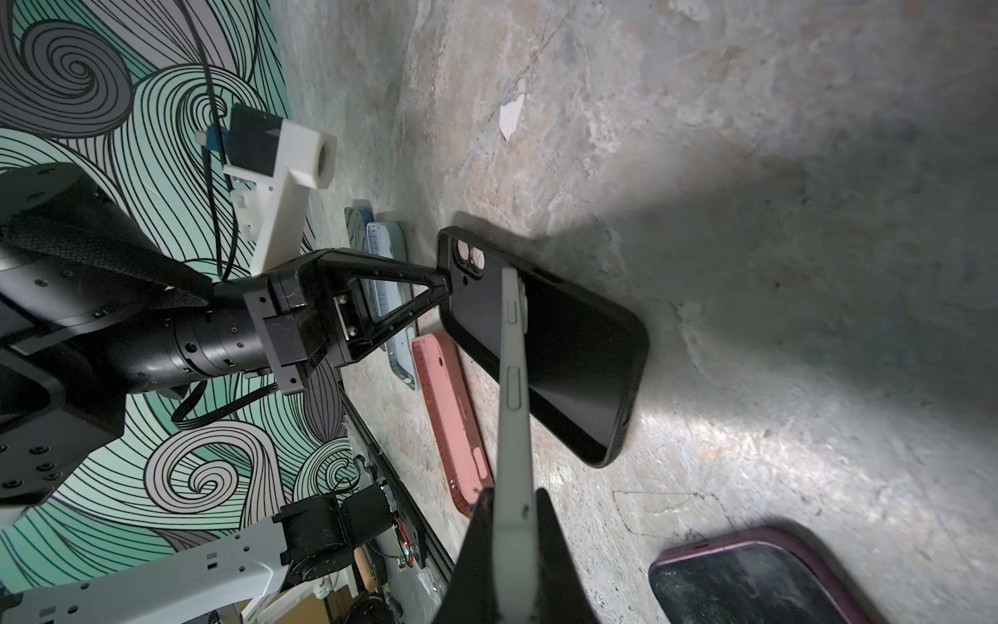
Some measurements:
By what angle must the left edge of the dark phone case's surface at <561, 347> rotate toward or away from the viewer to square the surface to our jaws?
Turn it 53 deg toward the viewer.
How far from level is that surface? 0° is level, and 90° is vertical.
1 deg.
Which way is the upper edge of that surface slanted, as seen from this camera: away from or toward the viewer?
Toward.
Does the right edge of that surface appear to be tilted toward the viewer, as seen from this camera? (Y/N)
Y
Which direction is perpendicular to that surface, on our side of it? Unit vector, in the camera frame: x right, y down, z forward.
[-0.81, 0.23, -0.54]
